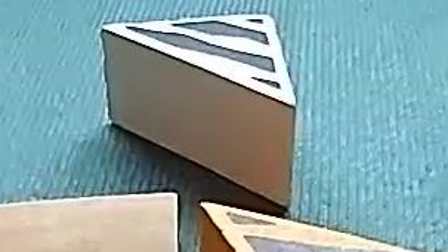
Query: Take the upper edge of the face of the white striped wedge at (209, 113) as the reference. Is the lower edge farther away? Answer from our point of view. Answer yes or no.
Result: yes
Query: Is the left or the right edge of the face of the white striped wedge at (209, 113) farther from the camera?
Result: left
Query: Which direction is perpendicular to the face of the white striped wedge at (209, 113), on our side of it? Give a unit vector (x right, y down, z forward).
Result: [-0.63, 0.44, -0.64]
